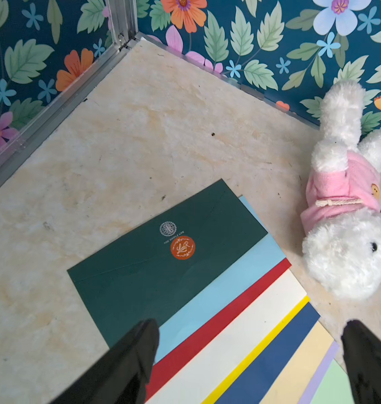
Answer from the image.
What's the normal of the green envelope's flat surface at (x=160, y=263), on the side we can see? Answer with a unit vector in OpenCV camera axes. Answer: (0.08, -0.44, -0.89)
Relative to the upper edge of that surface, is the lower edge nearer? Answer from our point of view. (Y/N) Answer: Y
